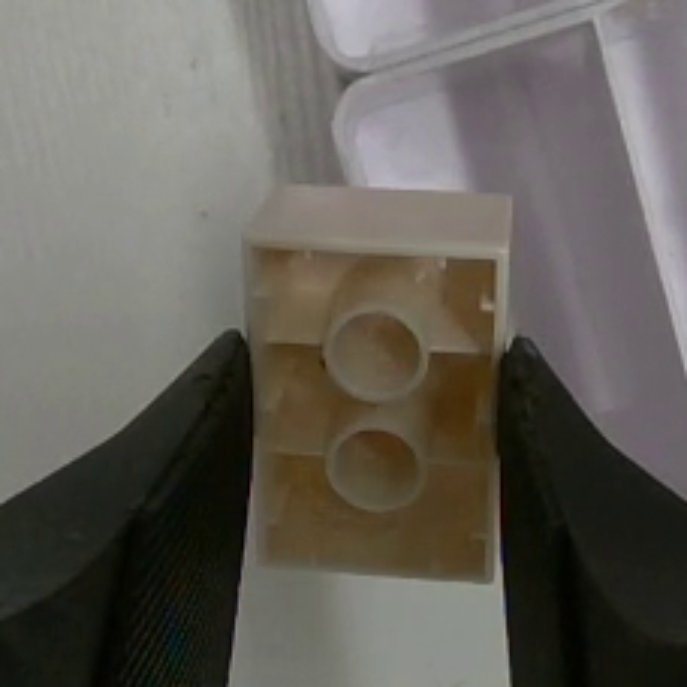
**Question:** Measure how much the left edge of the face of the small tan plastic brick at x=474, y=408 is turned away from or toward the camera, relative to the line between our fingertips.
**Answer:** Away by 1°.

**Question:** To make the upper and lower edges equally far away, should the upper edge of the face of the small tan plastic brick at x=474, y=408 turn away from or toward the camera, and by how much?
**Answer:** Turn it away from the camera by 23°.

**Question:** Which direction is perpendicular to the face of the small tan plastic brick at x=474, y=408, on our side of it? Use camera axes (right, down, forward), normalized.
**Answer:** [-0.09, 0.34, -0.94]

